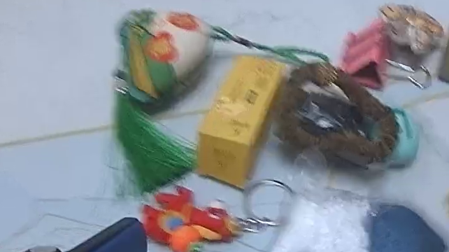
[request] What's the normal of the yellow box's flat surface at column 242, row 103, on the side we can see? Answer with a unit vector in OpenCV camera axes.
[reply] [-0.04, -0.67, -0.74]
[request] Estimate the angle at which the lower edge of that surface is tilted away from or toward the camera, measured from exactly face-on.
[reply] Toward by 45°
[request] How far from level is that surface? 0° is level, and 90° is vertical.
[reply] 2°
